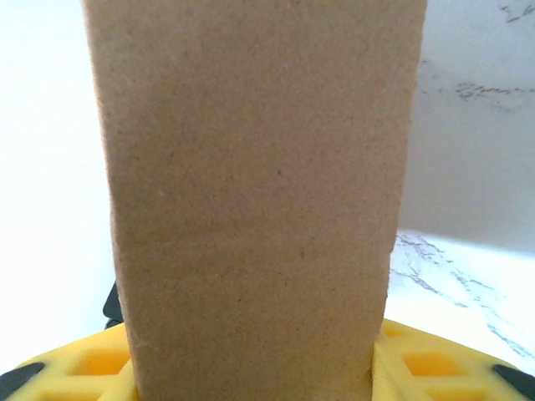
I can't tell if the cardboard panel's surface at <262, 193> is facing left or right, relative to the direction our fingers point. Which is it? right
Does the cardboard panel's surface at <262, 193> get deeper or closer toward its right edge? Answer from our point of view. deeper
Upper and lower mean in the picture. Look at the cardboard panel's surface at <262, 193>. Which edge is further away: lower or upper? the lower edge
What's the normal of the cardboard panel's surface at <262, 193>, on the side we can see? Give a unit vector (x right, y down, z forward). x=0.16, y=0.25, z=-0.95
